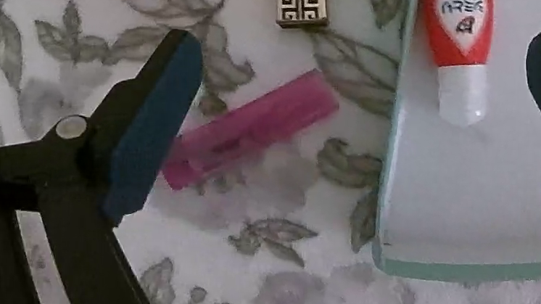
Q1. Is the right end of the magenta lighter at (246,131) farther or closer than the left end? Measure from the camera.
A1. Closer.

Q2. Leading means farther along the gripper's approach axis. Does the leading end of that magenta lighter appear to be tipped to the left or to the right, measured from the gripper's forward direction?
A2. To the right.

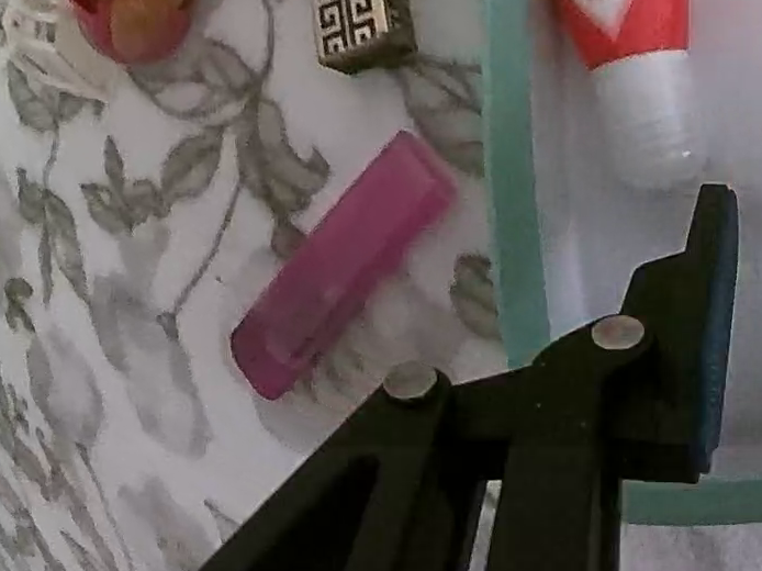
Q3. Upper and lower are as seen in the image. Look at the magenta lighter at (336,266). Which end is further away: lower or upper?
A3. The lower end.

